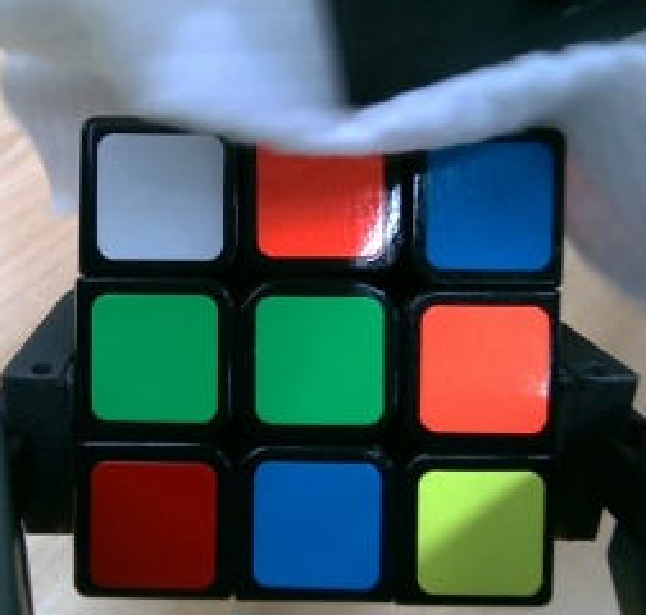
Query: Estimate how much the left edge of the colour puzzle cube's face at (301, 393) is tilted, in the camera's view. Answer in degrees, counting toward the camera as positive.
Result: 4
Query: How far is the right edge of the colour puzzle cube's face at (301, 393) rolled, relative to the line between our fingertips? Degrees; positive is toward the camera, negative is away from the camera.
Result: 3
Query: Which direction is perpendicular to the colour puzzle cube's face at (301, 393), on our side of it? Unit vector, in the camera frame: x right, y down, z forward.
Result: (0.10, 0.00, -0.99)
